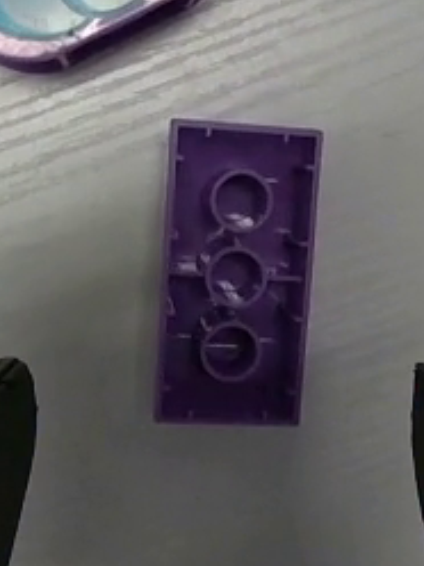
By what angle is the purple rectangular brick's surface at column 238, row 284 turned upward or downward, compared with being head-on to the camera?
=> 7 degrees downward
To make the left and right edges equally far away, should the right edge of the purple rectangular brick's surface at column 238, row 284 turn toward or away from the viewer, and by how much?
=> turn it 5 degrees toward the viewer
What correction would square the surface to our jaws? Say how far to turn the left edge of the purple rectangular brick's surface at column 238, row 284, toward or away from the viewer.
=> turn it 6 degrees away from the viewer
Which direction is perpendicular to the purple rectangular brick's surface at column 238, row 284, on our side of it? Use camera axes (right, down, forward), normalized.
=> (0.05, 0.12, -0.99)
